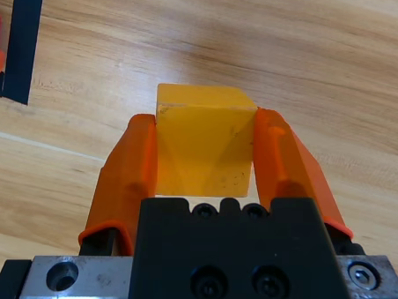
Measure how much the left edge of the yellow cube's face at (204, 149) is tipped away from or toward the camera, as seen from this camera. Toward by 6°.
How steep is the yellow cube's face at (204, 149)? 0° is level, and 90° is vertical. 7°.
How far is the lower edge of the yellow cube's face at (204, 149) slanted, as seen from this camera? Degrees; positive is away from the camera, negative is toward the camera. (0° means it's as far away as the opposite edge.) 27
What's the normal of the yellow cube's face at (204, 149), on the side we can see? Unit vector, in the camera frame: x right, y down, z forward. (0.08, 0.45, -0.89)
